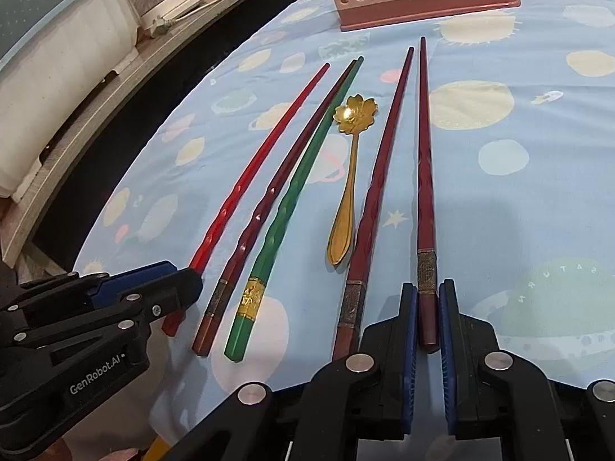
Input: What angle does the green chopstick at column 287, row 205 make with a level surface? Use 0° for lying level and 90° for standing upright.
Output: 1°
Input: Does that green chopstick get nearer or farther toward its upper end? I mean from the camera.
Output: farther
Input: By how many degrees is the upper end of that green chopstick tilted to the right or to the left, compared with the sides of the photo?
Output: to the right by 23°
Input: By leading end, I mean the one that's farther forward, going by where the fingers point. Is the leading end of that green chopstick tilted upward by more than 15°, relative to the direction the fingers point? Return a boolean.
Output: true
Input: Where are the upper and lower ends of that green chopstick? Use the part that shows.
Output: column 362, row 57 and column 232, row 360
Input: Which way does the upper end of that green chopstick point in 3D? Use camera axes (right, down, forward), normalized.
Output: x=0.31, y=-0.82, z=0.48
